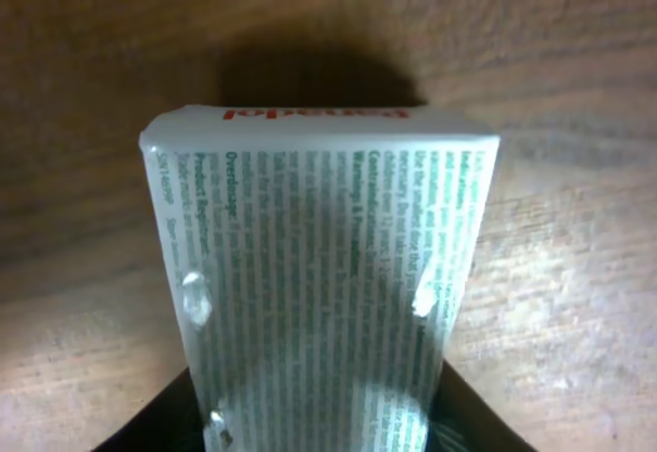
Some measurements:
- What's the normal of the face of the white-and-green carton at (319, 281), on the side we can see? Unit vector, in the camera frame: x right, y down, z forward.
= [0.07, 0.40, -0.91]
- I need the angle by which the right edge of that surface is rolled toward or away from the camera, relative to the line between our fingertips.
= Away from the camera by 1°
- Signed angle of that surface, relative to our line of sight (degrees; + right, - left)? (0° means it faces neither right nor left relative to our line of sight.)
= 3
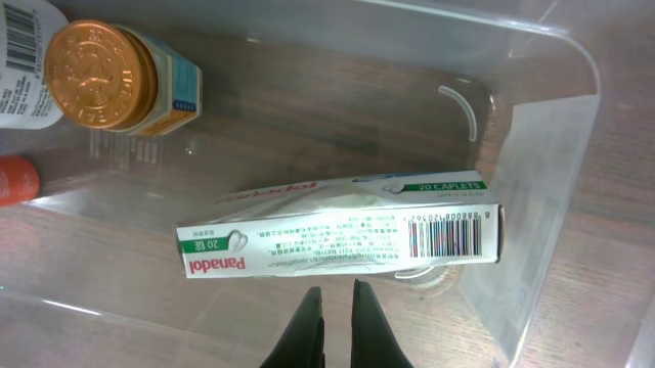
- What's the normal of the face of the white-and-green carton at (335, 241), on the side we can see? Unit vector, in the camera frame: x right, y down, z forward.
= [-0.08, 0.18, -0.98]
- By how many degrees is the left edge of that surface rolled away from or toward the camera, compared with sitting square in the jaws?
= Away from the camera by 4°
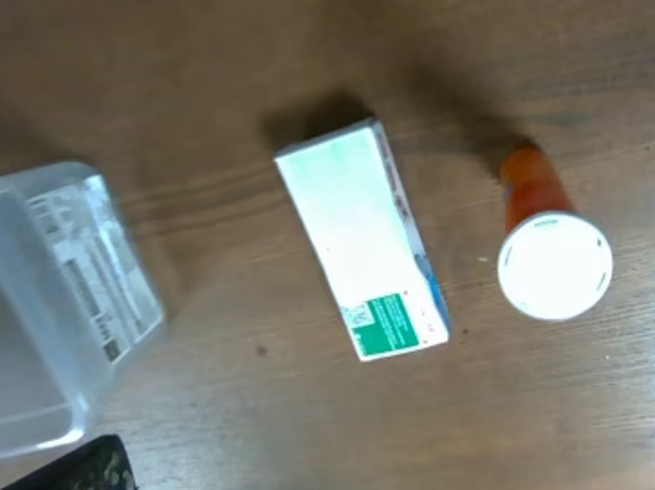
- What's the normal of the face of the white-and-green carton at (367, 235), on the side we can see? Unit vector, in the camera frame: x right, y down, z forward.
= [-0.23, 0.33, -0.91]
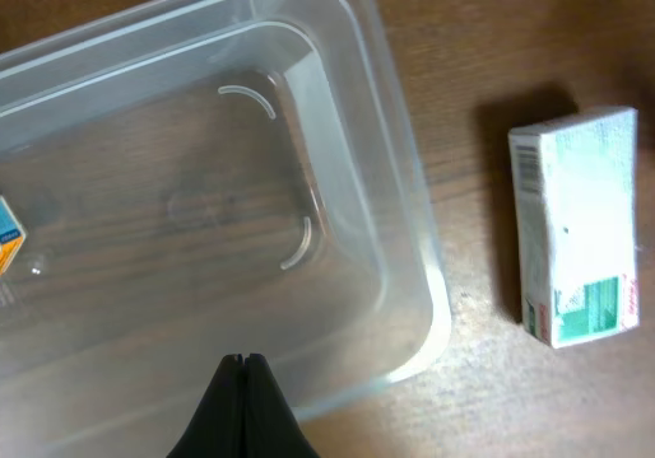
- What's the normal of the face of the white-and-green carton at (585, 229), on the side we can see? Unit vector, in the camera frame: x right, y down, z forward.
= [0.27, 0.23, -0.93]
